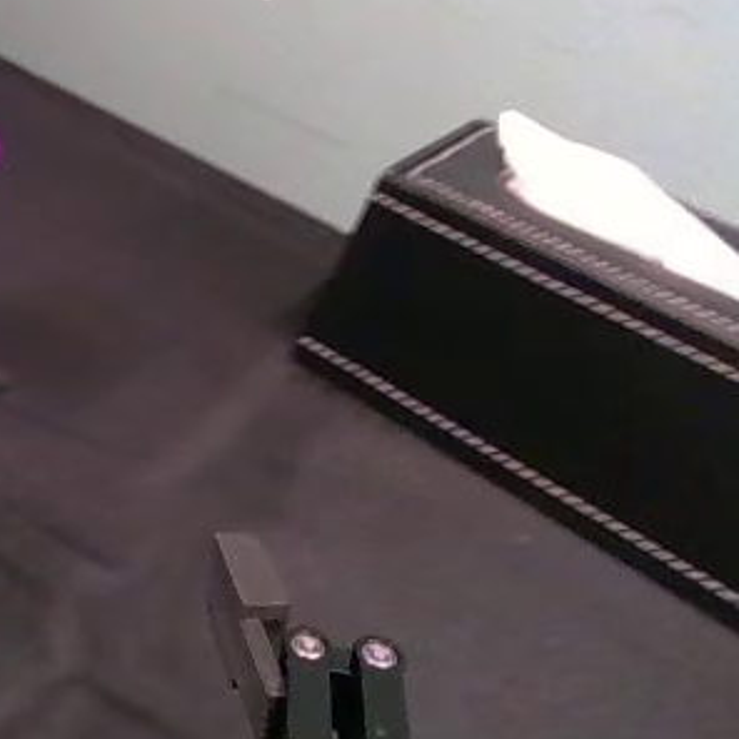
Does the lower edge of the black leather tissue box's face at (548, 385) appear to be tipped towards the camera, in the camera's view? no
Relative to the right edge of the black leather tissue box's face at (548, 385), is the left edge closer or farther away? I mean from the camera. farther away
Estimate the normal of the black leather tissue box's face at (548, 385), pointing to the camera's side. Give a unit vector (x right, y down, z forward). x=-0.37, y=0.36, z=-0.86
